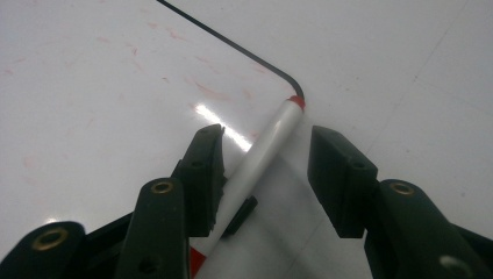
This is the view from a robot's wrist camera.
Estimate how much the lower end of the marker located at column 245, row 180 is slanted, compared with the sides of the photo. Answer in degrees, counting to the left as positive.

32

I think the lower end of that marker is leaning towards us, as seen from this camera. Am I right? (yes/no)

yes

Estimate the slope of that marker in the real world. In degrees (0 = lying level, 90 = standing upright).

1 degree

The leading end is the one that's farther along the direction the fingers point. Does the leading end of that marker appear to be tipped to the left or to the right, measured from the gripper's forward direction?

right

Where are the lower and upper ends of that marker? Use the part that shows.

column 187, row 273 and column 297, row 95

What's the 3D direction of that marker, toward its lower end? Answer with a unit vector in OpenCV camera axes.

[-0.50, 0.74, -0.45]

